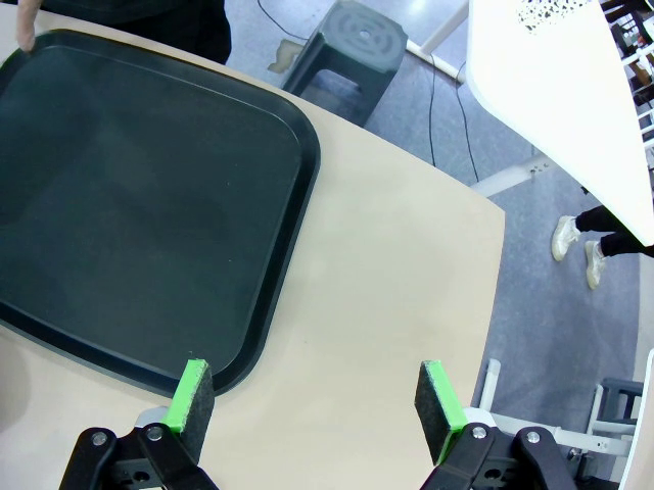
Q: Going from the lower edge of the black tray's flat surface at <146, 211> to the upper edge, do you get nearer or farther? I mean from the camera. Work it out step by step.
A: Normal (right, down, forward): x=0.33, y=-0.19, z=-0.92
Result: farther
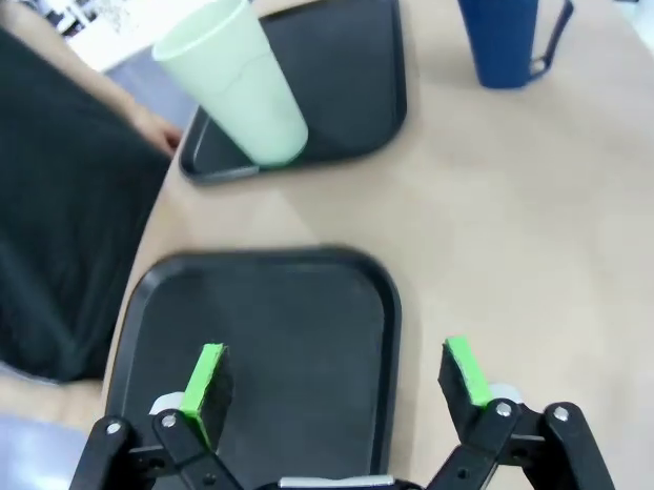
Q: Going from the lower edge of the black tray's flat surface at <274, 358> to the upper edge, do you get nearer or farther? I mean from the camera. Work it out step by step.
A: Normal (right, down, forward): x=-0.33, y=-0.43, z=-0.84
Result: farther
